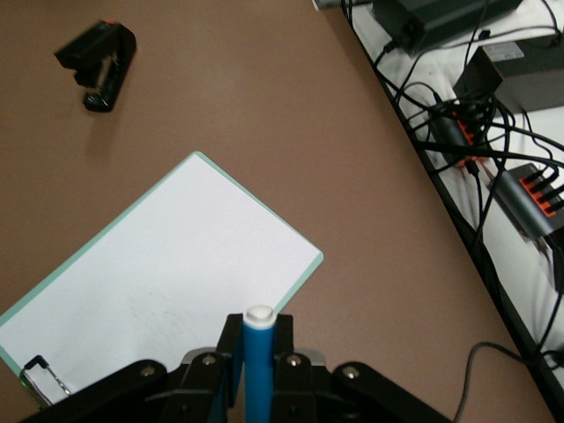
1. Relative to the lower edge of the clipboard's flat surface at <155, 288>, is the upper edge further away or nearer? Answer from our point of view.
Further away
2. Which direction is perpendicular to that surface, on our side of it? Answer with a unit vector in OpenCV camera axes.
x=0.05, y=-0.41, z=-0.91
